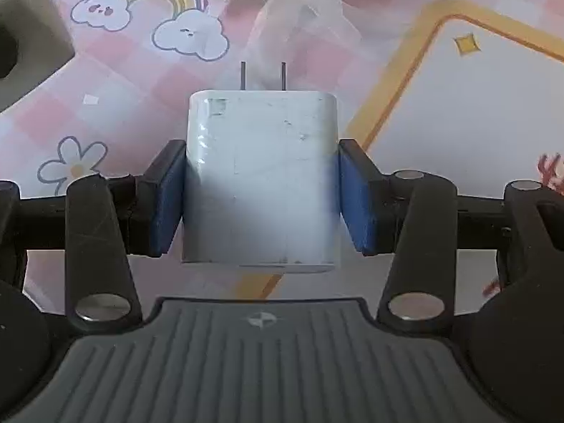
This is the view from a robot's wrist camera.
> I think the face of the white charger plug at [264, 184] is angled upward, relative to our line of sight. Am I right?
yes
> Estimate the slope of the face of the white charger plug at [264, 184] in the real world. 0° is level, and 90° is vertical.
14°
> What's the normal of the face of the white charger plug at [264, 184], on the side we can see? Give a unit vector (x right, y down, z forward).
[0.02, -0.13, -0.99]
